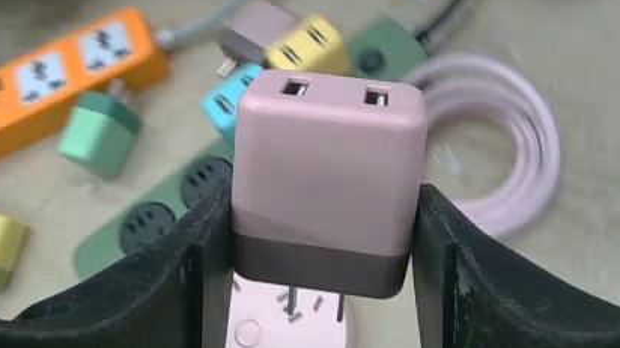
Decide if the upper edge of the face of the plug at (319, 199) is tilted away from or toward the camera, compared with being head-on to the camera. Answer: Toward
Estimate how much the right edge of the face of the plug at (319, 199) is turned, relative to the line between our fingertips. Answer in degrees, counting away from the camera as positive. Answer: -5
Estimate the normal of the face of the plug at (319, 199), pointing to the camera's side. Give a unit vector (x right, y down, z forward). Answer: (-0.12, 0.40, -0.91)
